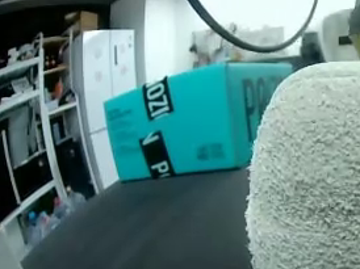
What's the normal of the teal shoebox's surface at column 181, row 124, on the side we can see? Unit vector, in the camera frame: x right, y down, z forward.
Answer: [-0.55, 0.24, -0.80]
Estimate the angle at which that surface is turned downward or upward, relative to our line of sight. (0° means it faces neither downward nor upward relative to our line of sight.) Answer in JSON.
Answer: {"direction": "down", "degrees": 14}
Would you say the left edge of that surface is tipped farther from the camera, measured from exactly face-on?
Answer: Yes
